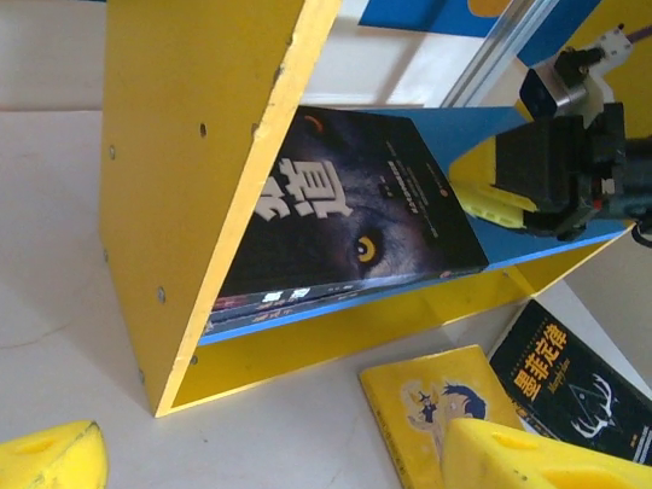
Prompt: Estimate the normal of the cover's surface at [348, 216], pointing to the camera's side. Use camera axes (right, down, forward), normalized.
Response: x=0.45, y=-0.51, z=-0.74

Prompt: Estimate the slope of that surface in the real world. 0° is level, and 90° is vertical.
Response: 6 degrees

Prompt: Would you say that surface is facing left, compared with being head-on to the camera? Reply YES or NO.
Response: NO

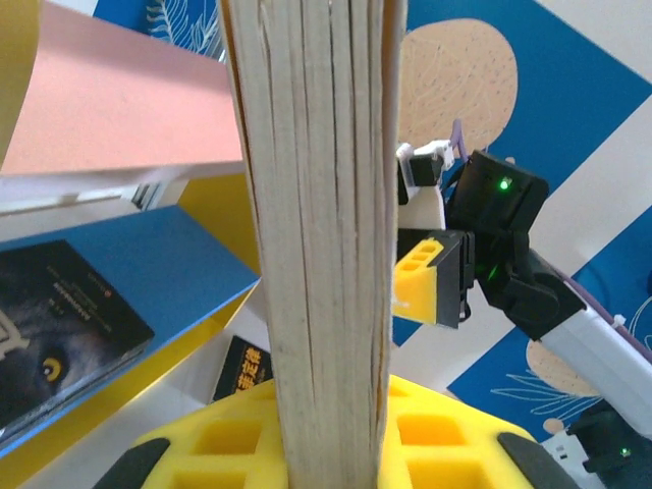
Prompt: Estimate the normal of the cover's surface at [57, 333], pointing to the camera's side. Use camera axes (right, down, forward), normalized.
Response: x=0.64, y=-0.66, z=-0.39

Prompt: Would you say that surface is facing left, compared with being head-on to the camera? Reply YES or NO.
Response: NO

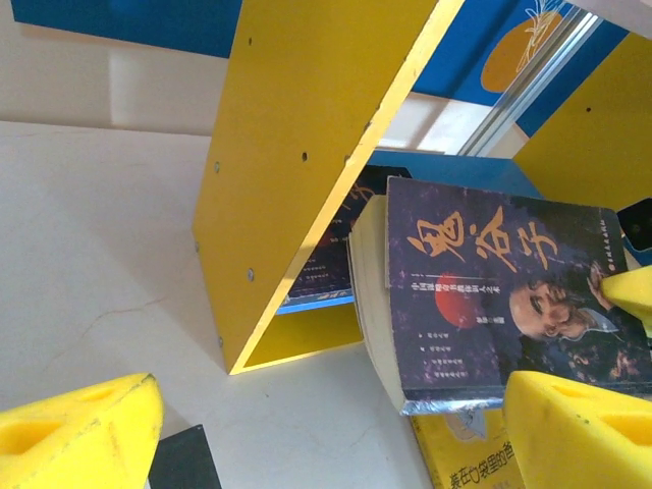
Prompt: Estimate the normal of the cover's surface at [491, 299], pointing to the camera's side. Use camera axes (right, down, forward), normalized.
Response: x=0.28, y=-0.32, z=-0.91

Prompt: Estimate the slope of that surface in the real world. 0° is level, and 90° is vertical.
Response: 20 degrees

